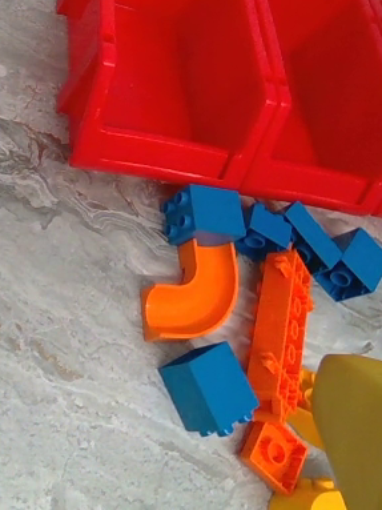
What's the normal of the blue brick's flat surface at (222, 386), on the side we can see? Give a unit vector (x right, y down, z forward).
(0.51, -0.29, -0.81)

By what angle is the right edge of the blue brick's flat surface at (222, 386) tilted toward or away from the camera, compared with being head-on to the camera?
away by 34°

